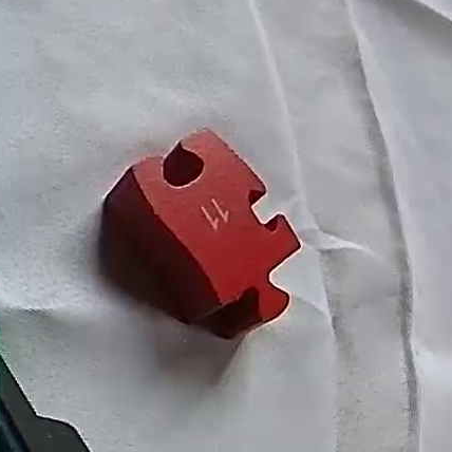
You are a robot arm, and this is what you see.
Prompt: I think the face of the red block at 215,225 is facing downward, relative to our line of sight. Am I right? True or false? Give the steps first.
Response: Normal (right, down, forward): (0.54, -0.41, -0.74)
Result: false

